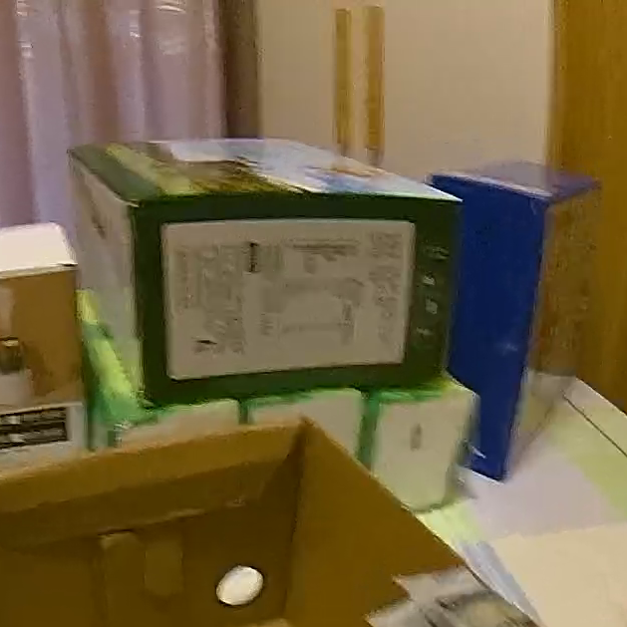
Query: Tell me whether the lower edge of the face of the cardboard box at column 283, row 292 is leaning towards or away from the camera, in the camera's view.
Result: away
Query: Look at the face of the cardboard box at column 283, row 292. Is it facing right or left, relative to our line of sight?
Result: right
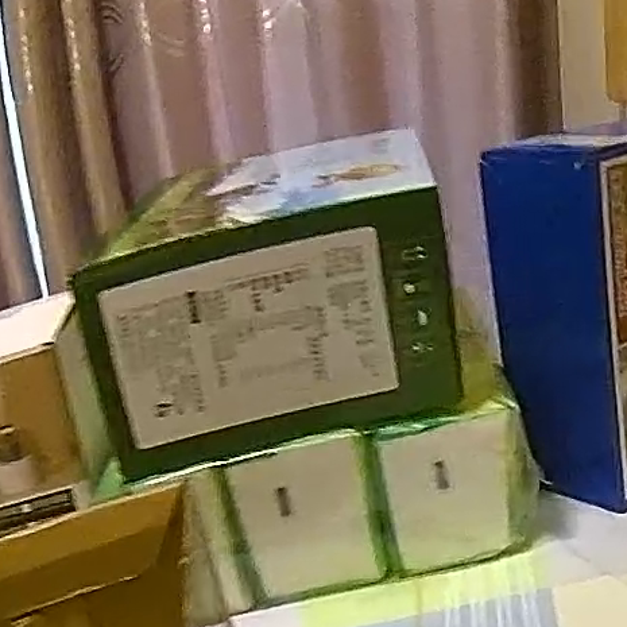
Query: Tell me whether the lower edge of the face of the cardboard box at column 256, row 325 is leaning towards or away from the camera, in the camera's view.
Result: away
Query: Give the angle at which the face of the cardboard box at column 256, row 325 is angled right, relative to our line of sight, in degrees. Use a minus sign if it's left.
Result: -5
